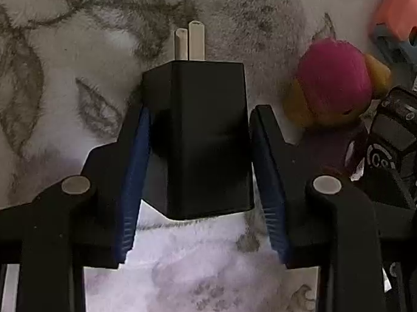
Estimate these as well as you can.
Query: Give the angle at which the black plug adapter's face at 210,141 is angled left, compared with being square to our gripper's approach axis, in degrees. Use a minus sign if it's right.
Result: -24
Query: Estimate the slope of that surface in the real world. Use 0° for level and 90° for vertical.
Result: 10 degrees
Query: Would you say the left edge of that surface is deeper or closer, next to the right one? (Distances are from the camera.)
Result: closer
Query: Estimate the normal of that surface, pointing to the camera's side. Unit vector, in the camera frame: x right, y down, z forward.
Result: x=0.38, y=0.01, z=-0.92
